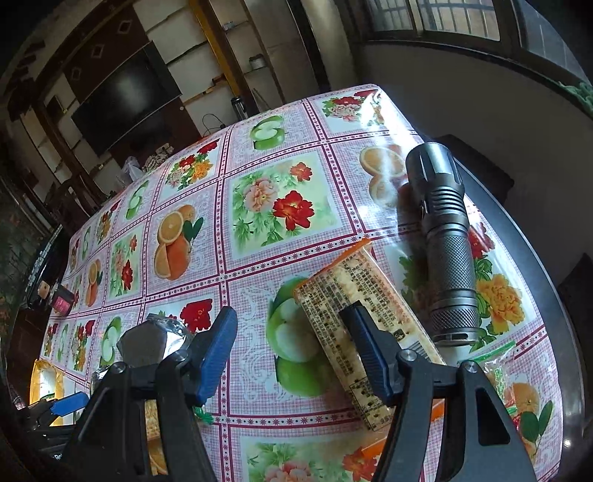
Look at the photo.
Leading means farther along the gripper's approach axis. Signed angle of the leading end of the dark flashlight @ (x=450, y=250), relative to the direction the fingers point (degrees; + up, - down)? 51
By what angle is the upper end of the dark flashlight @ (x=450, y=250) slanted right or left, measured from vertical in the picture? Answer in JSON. {"direction": "left", "degrees": 7}
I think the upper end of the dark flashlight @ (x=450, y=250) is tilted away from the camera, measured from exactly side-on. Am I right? Yes
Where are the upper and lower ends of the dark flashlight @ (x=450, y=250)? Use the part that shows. (x=425, y=142) and (x=452, y=361)
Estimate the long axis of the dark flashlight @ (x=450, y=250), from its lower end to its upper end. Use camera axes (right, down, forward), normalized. x=0.16, y=-0.88, z=0.44
